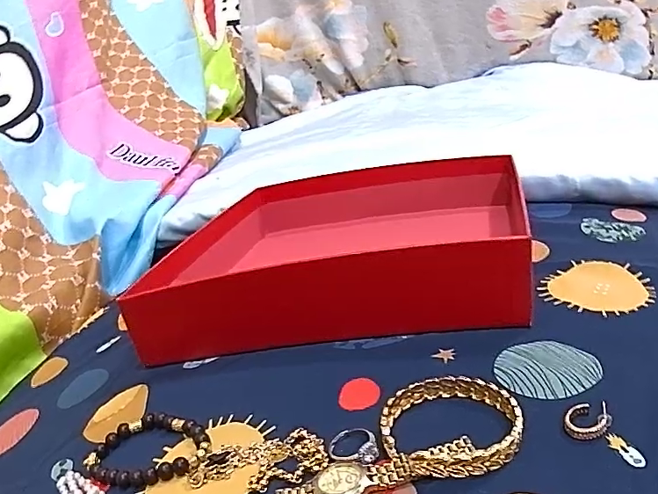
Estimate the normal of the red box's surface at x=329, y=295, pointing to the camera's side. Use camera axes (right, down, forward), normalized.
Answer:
x=-0.24, y=0.36, z=-0.90
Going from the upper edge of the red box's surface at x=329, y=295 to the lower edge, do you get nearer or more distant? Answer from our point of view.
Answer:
More distant
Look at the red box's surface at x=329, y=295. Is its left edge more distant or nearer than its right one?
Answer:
More distant
